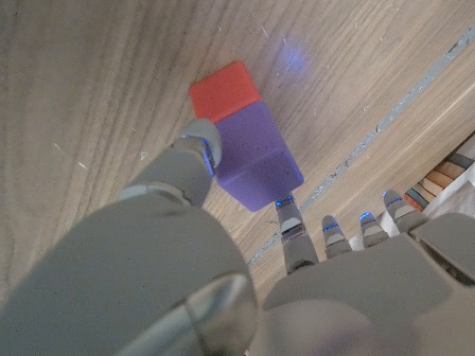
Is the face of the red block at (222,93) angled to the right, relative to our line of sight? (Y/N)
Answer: N
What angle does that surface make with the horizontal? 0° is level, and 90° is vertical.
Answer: 88°
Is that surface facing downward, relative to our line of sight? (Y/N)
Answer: N
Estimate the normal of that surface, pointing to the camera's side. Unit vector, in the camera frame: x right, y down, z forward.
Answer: [-0.46, -0.51, -0.73]
